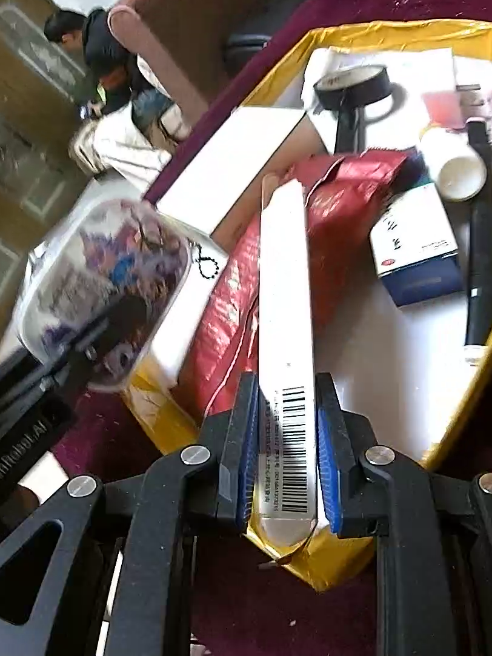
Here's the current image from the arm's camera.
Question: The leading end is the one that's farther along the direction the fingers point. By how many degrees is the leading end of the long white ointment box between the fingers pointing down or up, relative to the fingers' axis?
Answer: 43° up.

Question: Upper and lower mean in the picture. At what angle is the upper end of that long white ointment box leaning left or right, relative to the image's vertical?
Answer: 0°.

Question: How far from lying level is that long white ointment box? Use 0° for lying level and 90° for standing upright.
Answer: 2°.

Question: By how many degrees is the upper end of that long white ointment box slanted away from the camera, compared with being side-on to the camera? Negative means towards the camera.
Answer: 25

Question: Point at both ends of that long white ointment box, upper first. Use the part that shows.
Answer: (x=285, y=178) and (x=284, y=557)

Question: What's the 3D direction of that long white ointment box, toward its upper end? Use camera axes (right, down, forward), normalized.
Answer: [0.05, -0.90, 0.43]

